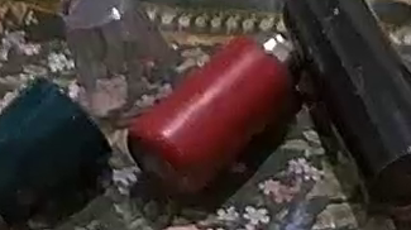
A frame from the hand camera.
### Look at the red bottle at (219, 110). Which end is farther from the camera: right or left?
the right end

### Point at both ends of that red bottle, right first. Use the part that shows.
(290, 42) and (146, 176)

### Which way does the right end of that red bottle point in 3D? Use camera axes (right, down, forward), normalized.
x=0.66, y=-0.63, z=0.41

